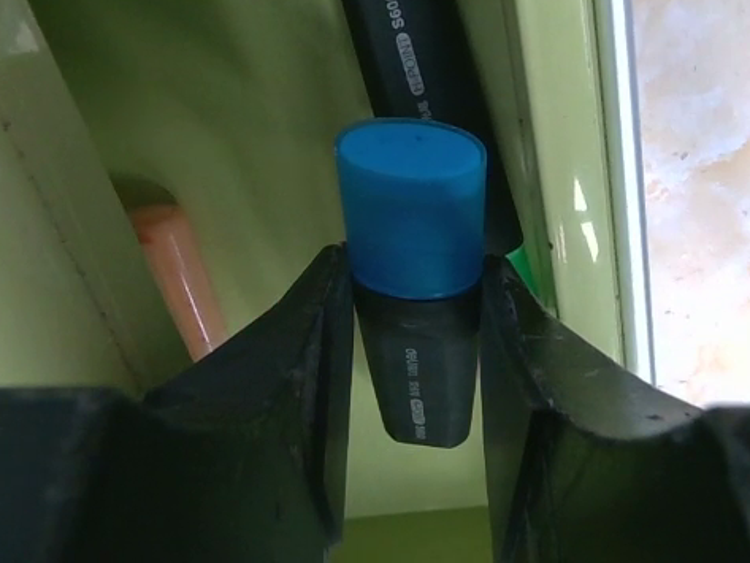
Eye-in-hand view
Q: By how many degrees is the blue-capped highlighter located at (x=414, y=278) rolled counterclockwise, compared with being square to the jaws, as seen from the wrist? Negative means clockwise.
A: 2
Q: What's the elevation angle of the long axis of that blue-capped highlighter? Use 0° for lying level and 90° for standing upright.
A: 11°.
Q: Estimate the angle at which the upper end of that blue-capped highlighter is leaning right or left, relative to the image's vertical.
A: 3° left.
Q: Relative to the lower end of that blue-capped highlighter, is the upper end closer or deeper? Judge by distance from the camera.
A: Closer.
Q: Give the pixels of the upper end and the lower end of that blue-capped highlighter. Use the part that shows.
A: (x=405, y=117) and (x=422, y=449)
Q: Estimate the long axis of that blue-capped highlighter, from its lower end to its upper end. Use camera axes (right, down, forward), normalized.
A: [-0.07, -0.70, -0.71]
